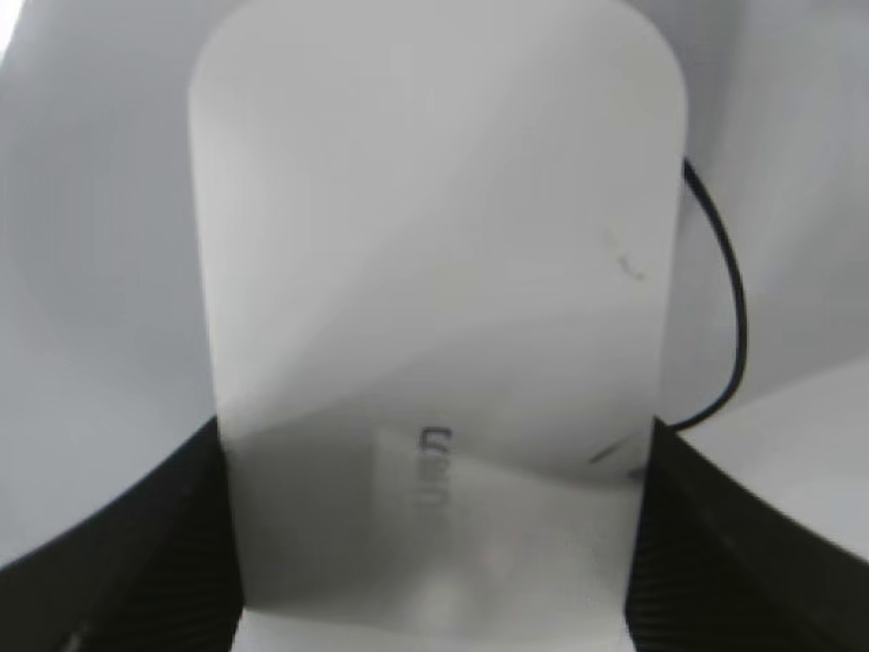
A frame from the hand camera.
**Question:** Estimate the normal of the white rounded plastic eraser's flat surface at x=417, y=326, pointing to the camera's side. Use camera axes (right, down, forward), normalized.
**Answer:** [-0.04, 0.27, -0.96]

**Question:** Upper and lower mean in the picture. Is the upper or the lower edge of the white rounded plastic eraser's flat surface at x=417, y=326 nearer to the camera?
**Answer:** The upper edge.

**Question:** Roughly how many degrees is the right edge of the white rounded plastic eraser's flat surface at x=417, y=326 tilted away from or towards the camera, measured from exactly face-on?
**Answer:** Towards the camera by 4°.

